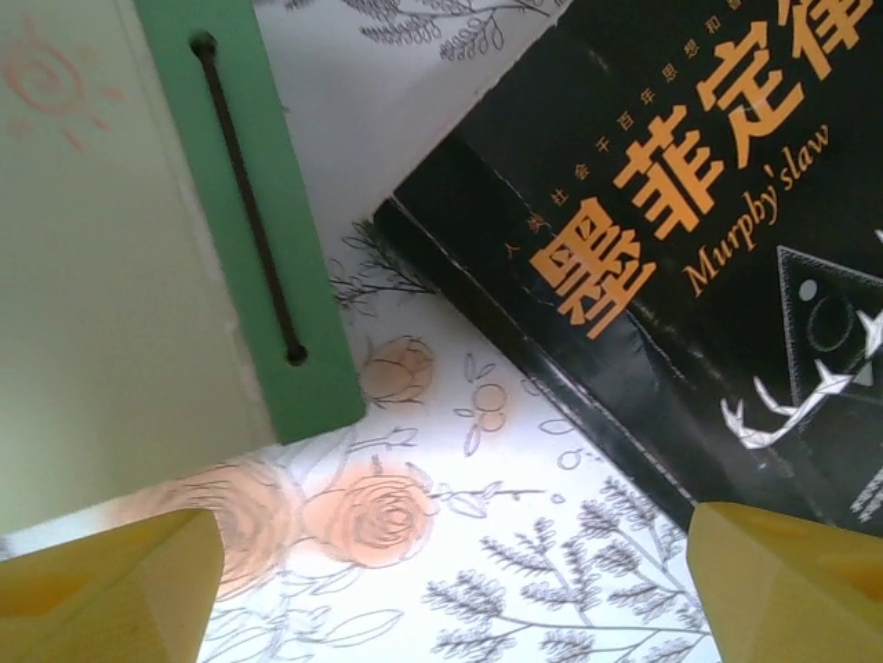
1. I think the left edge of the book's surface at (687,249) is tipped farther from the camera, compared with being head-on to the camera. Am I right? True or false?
false
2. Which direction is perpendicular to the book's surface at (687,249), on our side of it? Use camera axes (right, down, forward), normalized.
[0.29, 0.17, -0.94]
